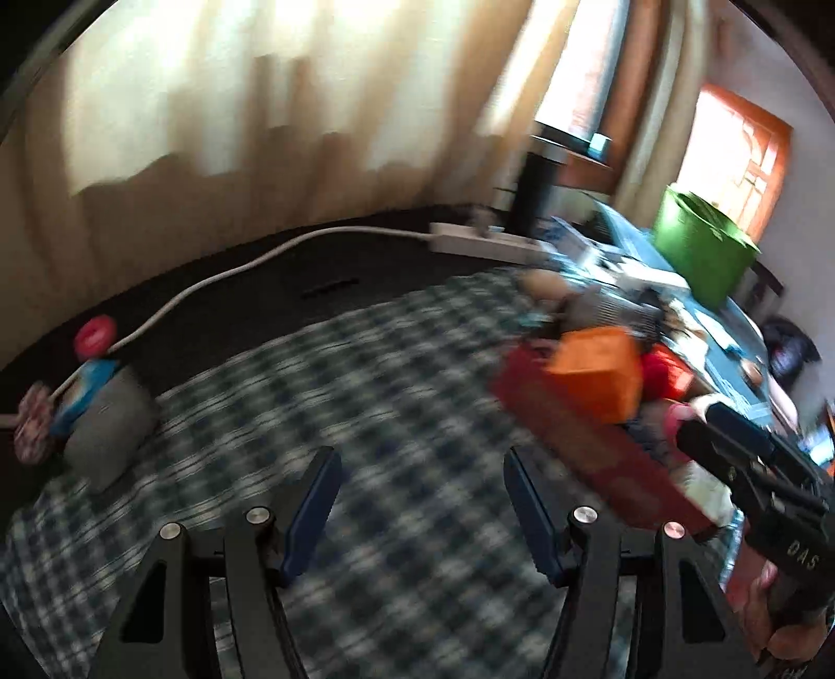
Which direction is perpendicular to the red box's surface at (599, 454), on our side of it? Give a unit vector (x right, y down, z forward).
[-0.73, 0.39, -0.56]
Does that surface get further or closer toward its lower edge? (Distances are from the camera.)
Further.
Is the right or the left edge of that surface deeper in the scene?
Left.
